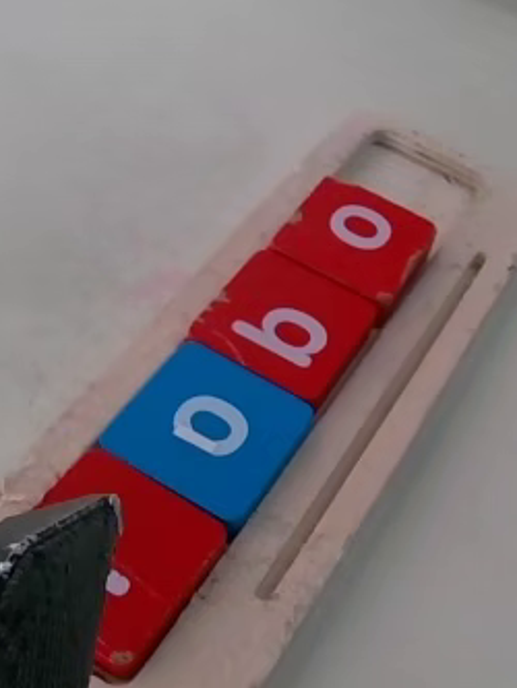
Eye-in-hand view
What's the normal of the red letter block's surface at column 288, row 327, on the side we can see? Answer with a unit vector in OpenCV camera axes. (0.12, -0.63, -0.77)
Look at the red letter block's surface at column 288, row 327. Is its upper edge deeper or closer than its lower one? Deeper.
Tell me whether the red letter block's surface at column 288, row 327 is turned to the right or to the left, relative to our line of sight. Right.
